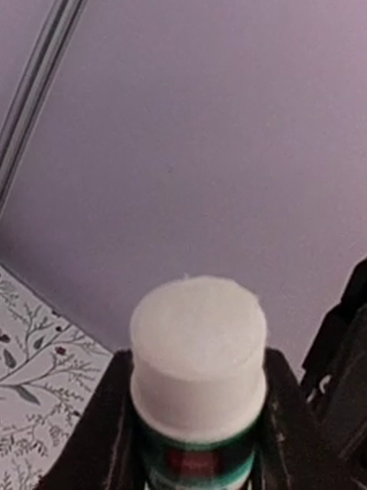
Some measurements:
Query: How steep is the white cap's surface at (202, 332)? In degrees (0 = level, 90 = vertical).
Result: 36°
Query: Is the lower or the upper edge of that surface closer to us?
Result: Lower
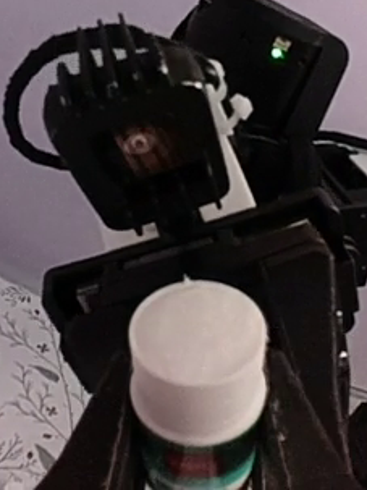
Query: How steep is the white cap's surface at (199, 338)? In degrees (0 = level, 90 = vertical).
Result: 35°
